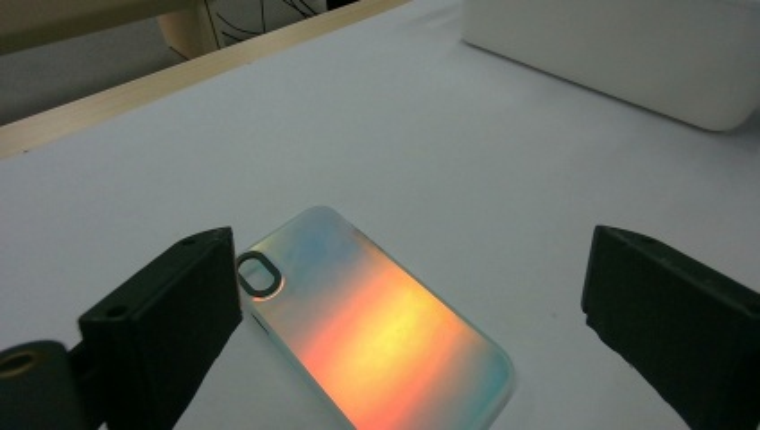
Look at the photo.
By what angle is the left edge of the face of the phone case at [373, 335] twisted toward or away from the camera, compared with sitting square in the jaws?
toward the camera by 1°

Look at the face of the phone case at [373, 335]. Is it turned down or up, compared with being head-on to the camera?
up

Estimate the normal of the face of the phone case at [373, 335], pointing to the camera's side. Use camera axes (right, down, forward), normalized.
(0.02, -0.69, -0.72)

